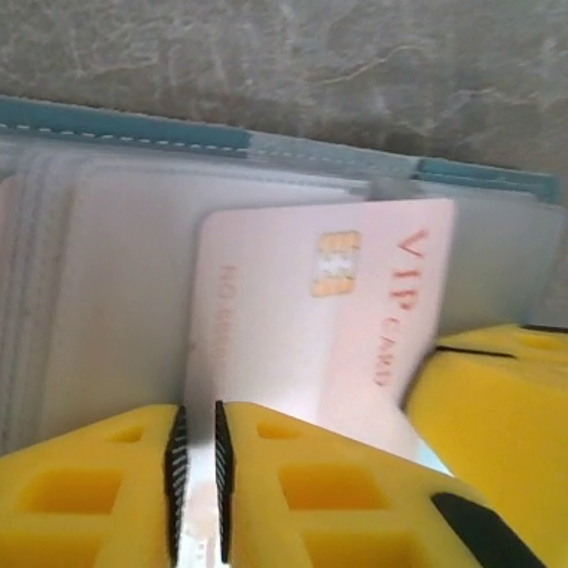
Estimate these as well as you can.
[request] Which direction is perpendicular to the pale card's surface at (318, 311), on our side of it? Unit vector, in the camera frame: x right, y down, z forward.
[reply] x=0.59, y=0.35, z=-0.73
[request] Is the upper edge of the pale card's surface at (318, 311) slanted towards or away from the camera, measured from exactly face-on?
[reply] towards the camera
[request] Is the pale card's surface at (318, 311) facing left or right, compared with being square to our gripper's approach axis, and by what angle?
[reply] right by 29°
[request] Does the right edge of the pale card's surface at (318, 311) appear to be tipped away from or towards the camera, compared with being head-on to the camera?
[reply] away from the camera
